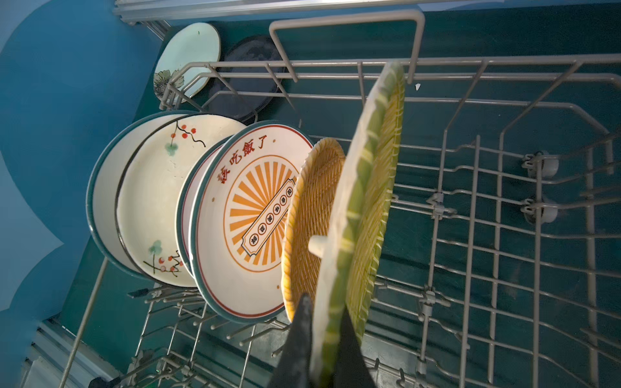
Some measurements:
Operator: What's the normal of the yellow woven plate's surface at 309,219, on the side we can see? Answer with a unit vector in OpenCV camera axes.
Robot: x=0.88, y=0.07, z=-0.46
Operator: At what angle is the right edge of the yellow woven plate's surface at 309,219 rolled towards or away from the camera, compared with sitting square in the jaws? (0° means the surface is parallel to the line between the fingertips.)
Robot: 62 degrees away from the camera
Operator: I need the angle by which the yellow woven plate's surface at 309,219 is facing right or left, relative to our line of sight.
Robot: 63 degrees right
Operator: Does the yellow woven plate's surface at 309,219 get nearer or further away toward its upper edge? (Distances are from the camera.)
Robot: nearer
